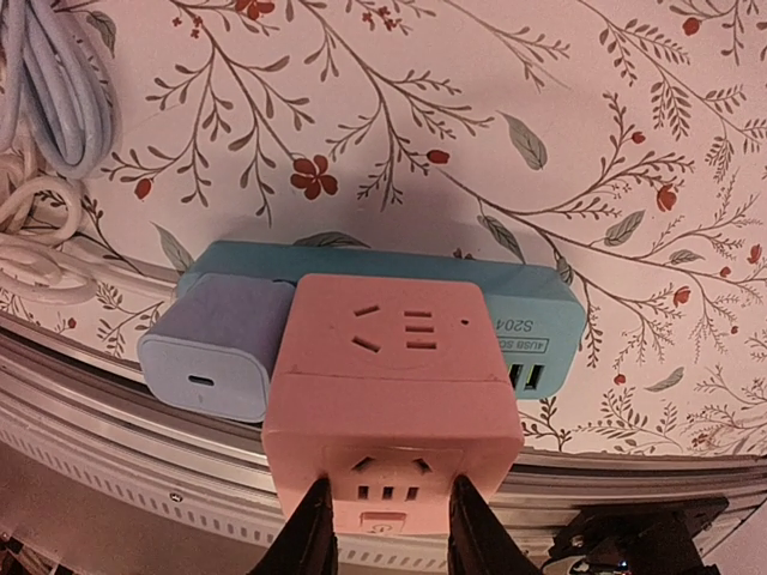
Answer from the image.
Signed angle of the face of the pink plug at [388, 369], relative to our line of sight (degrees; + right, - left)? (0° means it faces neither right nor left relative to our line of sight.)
7
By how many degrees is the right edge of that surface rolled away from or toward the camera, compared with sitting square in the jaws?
Away by 6 degrees
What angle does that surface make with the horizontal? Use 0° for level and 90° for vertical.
81 degrees
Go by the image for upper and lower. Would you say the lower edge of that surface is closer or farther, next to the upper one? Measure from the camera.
Closer
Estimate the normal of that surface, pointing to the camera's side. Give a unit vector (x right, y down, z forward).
[0.09, -0.81, -0.58]
